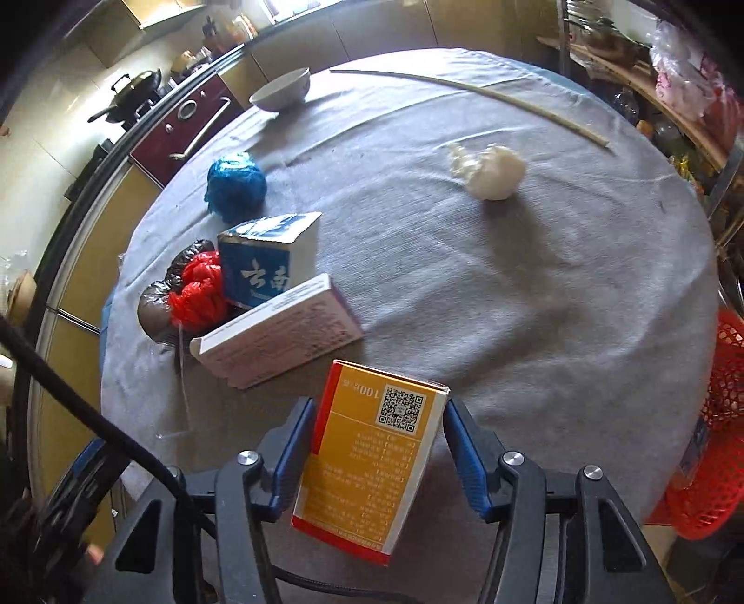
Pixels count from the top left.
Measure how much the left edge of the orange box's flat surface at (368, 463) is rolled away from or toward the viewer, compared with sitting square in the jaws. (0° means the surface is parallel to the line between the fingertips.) away by 15 degrees
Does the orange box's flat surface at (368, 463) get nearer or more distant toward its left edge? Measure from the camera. more distant
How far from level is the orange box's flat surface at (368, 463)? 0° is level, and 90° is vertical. 7 degrees
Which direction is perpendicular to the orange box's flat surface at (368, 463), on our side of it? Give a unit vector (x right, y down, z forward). x=-0.28, y=-0.31, z=-0.91
